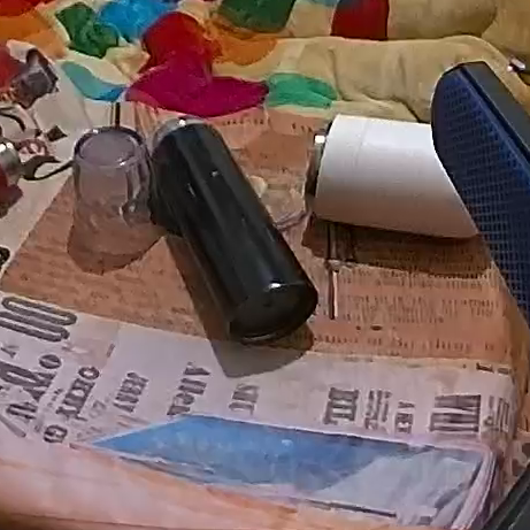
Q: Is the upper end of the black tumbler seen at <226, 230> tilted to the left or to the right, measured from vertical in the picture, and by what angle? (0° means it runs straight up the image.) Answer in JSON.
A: {"direction": "left", "degrees": 30}
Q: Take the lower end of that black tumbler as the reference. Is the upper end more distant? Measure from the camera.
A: yes
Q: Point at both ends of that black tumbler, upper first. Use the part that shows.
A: <166, 125> and <287, 333>
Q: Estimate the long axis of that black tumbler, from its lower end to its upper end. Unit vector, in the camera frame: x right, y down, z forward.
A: x=-0.41, y=-0.69, z=0.60
